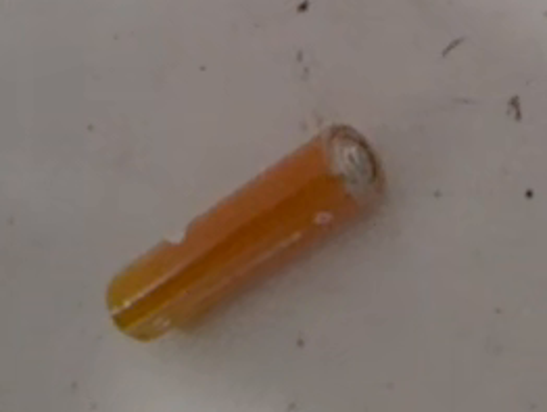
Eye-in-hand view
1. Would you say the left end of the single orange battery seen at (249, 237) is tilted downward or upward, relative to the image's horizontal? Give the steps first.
Ends: left (115, 327); right (375, 152)
Result: Downward.
